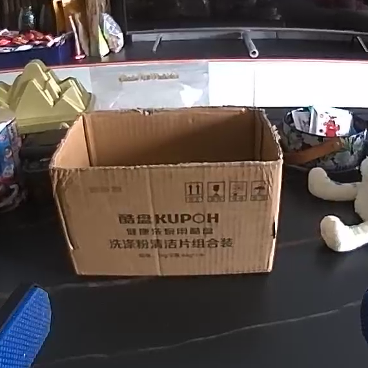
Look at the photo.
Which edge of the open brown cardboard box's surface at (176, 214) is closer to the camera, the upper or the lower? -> Upper.
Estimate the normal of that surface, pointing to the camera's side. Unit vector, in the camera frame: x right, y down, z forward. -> (-0.02, 0.54, -0.84)
